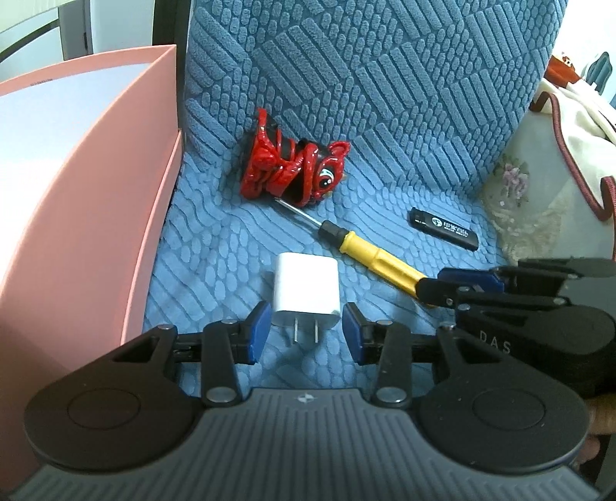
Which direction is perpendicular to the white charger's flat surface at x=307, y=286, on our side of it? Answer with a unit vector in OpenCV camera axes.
(0.12, -0.62, -0.77)
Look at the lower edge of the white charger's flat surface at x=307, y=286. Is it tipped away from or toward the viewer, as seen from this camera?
toward the viewer
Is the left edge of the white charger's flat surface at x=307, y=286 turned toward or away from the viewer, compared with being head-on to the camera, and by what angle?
toward the viewer by 8°
